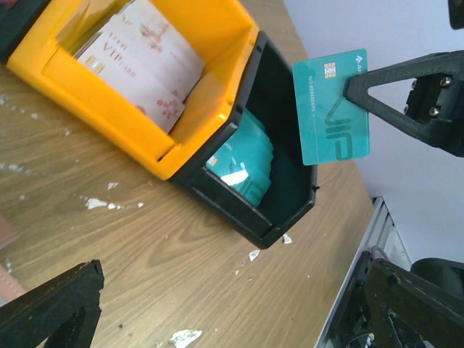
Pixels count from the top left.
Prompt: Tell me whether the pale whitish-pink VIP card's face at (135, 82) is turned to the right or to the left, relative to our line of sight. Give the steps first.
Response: Normal (right, down, forward): [0.66, -0.13, -0.74]
Result: To the right

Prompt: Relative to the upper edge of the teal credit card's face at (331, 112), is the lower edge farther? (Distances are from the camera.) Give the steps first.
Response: Normal (right, down, forward): [-0.15, 0.35, -0.93]
Result: Yes

